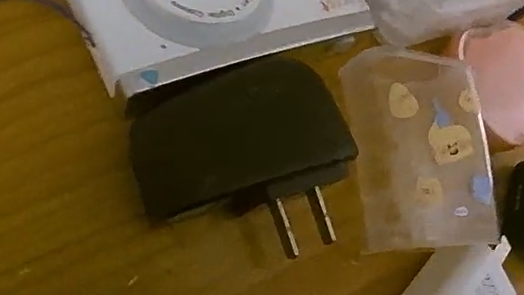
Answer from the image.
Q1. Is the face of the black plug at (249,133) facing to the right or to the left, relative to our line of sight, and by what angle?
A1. 18 deg right

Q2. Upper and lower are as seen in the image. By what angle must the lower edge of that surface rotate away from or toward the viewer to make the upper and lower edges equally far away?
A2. turn it 23 deg away from the viewer

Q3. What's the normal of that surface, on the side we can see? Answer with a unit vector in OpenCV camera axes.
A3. [0.31, -0.34, -0.89]

